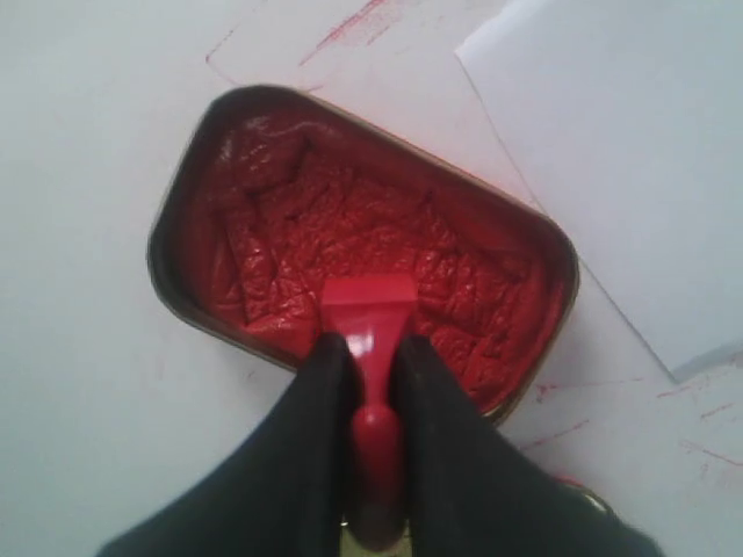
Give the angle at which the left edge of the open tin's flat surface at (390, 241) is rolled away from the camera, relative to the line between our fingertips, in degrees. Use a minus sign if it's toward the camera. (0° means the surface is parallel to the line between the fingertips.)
2
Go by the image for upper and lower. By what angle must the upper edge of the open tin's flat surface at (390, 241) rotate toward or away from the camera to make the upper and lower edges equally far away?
turn it 7° away from the camera
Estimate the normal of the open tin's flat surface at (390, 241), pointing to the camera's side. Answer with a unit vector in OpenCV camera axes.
x=-0.02, y=0.18, z=-0.98
